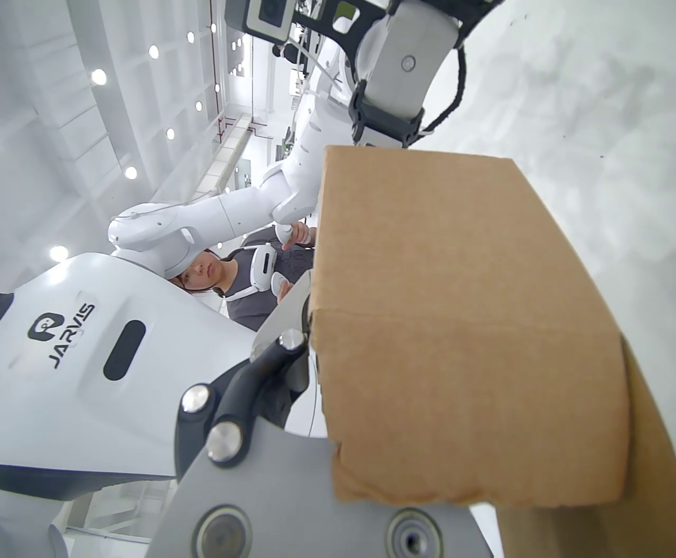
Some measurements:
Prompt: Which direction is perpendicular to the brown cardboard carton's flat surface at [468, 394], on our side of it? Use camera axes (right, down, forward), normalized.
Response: x=0.02, y=-0.30, z=-0.95

